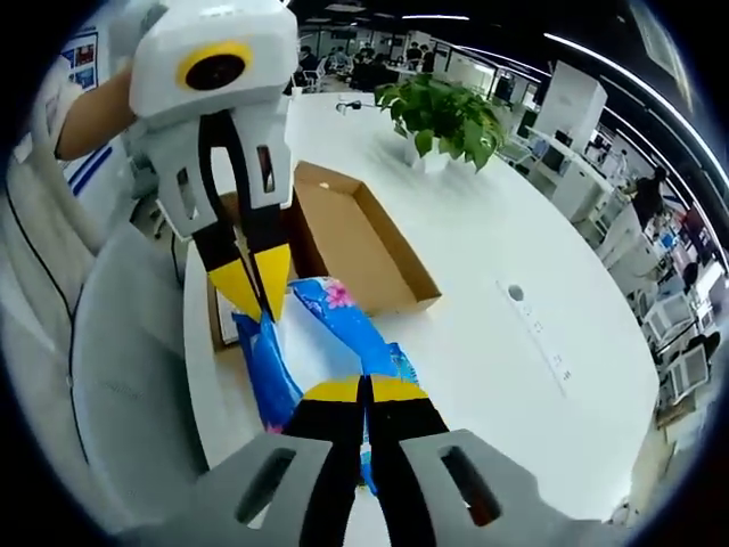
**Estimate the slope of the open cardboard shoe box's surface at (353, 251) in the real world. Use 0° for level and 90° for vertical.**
30°

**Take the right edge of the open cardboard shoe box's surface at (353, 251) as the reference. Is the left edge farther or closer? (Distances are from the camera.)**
closer

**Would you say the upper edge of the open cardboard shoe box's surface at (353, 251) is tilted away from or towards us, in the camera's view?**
away from us

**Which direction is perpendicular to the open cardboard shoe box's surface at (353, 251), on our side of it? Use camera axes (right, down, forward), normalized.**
x=0.55, y=-0.64, z=-0.54

